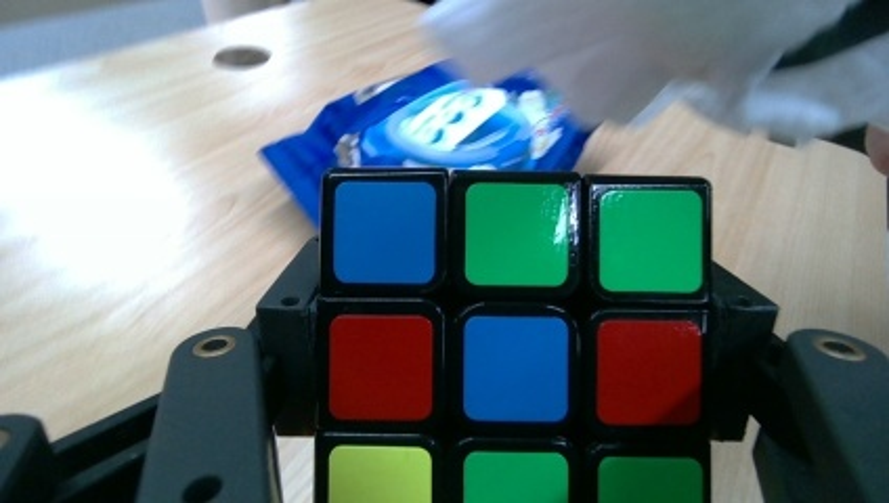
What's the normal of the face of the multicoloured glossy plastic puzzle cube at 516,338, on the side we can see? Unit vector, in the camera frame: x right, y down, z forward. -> x=-0.06, y=-0.07, z=-1.00
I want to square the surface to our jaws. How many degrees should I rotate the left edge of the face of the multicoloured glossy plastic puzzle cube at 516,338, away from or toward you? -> Turn it 3° toward me.
